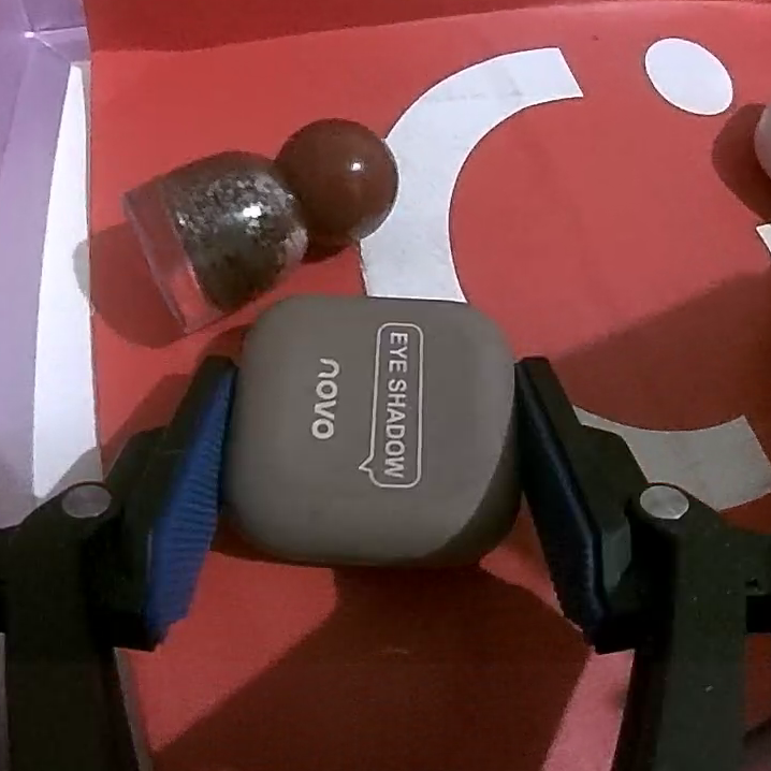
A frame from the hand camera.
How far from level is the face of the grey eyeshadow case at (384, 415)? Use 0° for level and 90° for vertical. 5 deg
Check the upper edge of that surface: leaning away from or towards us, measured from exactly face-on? away from us
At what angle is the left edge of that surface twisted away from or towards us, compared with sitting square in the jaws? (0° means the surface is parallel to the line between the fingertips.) towards us by 3 deg
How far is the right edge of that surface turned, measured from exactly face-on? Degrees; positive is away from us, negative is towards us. 5
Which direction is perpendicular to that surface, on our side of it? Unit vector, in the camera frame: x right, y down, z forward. [0.08, -0.45, -0.89]
